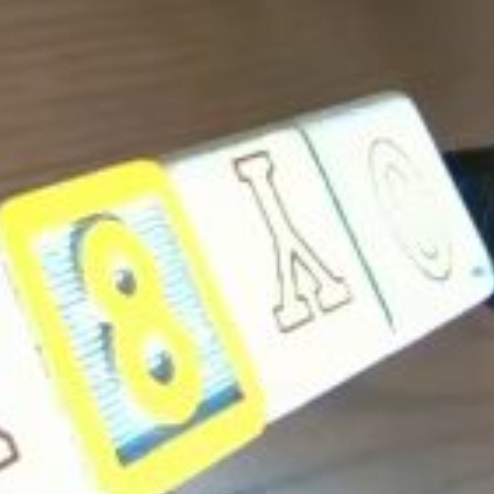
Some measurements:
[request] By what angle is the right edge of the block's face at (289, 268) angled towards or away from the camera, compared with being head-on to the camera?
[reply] 58 degrees away from the camera
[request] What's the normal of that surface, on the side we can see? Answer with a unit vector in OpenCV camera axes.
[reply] [0.82, -0.21, -0.54]
